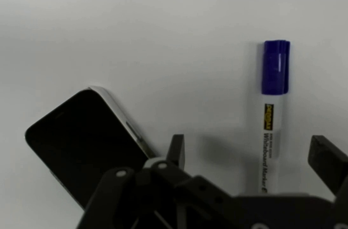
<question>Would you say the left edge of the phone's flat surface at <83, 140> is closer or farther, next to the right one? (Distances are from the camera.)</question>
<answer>farther</answer>
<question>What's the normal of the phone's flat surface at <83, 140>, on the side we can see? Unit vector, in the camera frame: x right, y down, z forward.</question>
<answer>x=-0.12, y=0.22, z=-0.97</answer>
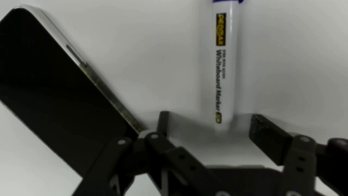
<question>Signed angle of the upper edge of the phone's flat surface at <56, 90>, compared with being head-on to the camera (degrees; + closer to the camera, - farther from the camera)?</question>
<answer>22</answer>
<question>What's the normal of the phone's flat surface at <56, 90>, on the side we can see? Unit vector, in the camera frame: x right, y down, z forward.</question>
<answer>x=-0.04, y=0.35, z=-0.94</answer>
